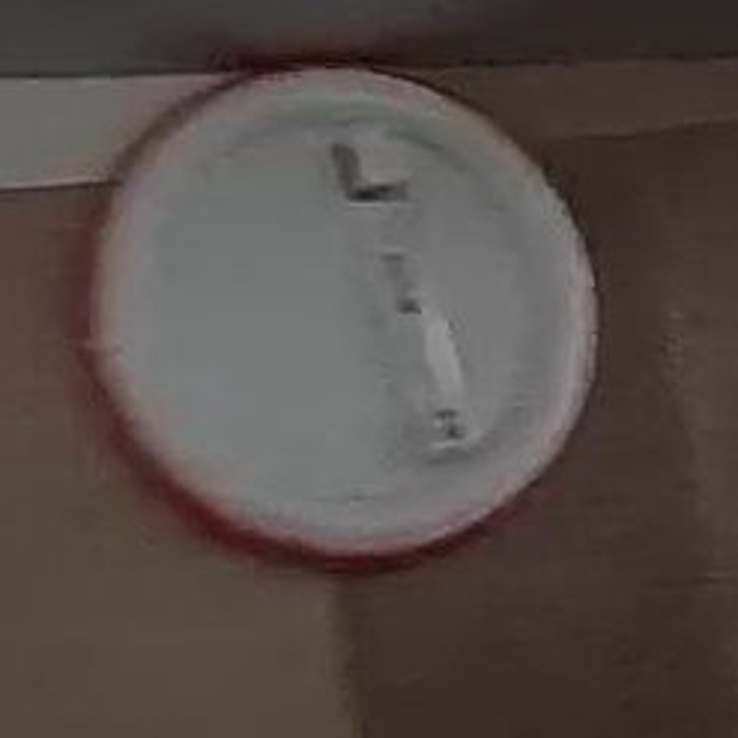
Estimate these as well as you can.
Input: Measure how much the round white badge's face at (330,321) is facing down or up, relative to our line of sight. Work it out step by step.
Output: Normal (right, down, forward): [0.21, -0.22, -0.95]
Result: Up by 14°
